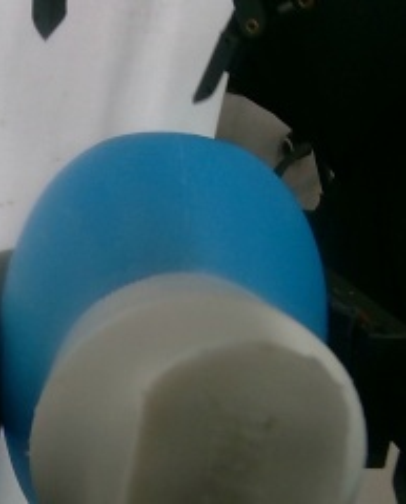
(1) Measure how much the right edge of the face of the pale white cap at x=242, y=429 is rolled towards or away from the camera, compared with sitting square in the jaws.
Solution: 5 deg away
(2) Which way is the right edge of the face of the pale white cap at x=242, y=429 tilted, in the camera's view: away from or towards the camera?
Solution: away
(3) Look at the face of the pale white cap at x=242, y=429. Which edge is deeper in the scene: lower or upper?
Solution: lower
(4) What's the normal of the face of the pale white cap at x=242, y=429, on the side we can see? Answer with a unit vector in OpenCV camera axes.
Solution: x=0.31, y=0.07, z=-0.95
